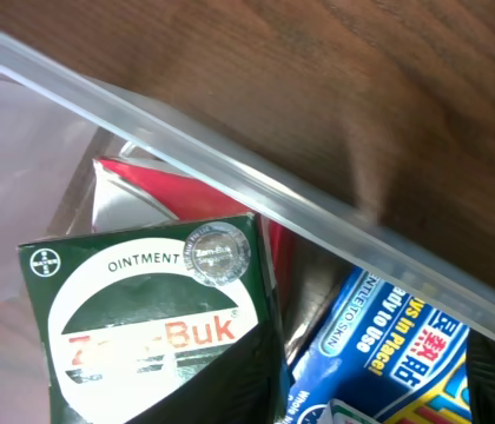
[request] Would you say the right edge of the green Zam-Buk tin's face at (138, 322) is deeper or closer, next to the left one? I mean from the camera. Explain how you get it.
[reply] Normal (right, down, forward): (-0.25, 0.06, -0.97)
Result: Closer
